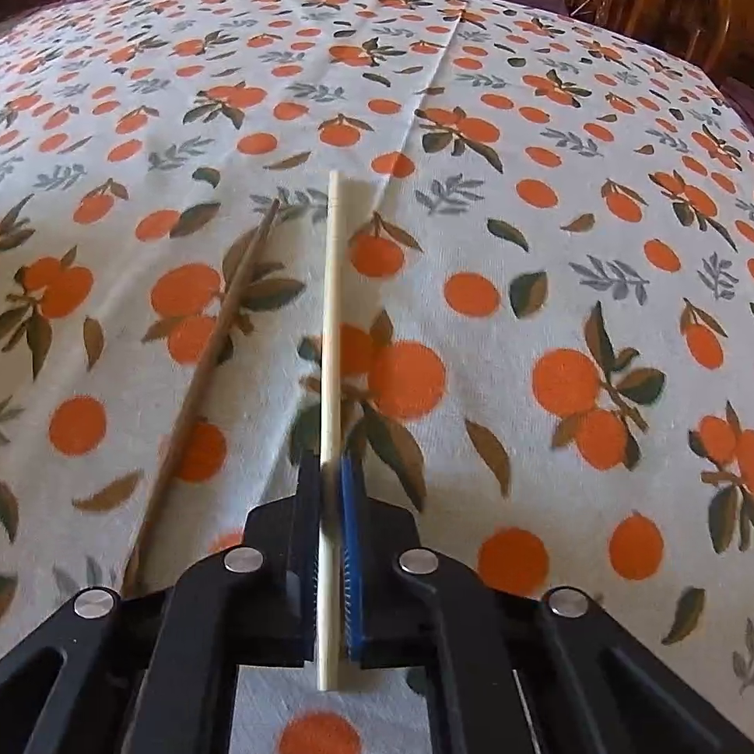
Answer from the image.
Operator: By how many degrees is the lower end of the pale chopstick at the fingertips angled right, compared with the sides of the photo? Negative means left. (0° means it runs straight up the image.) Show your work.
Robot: Ends: lower <328, 691>; upper <333, 170>
Result: -1
